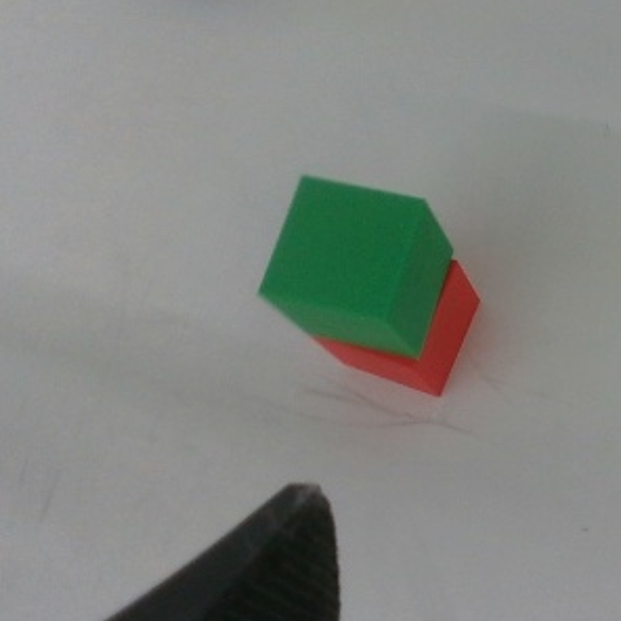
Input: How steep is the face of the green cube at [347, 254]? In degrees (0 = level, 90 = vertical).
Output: 3°.
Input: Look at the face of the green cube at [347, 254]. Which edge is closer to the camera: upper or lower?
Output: Lower.
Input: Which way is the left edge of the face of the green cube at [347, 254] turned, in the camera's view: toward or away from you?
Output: Away.
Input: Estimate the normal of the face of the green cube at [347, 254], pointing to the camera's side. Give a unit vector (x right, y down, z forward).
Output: (-0.34, -0.27, -0.90)
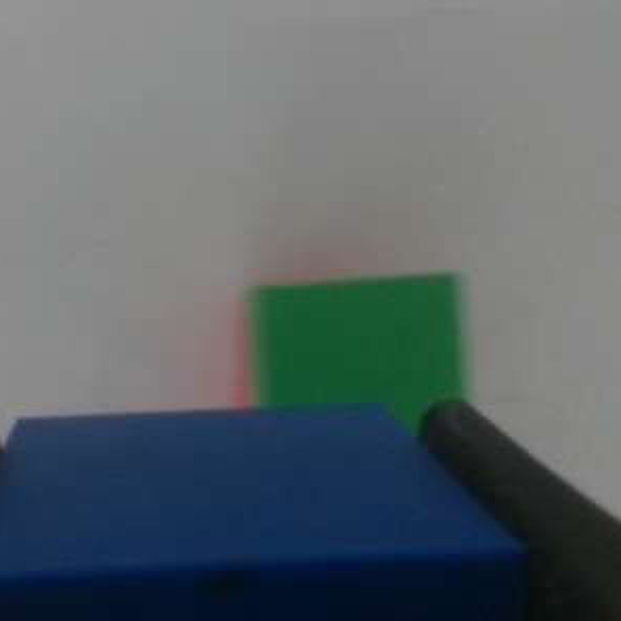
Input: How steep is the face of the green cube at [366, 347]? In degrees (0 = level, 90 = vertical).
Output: 6°.
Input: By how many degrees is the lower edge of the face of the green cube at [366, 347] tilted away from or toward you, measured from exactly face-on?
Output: 3° toward.
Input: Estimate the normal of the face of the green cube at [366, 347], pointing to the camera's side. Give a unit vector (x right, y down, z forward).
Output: (0.24, -0.09, -0.97)
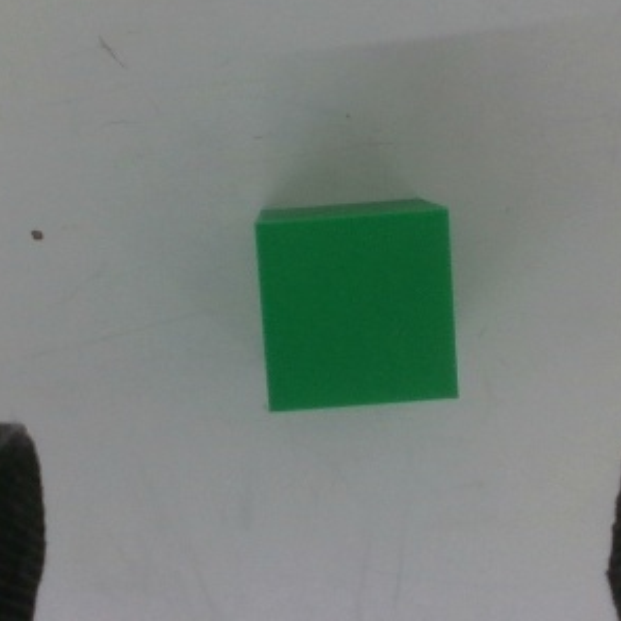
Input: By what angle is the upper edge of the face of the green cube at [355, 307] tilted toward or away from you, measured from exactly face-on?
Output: 6° toward.
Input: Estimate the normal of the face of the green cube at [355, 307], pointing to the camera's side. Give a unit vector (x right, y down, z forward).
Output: (0.04, 0.12, -0.99)
